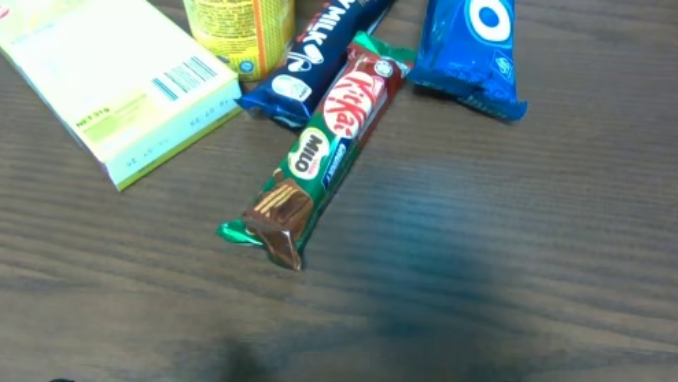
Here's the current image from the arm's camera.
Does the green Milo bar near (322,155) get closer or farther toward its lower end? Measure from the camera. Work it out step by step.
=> Ends: lower (256,258); upper (396,39)
Axis, upper to lower (right, down, forward): x=-0.44, y=0.75, z=-0.50
Result: Closer.
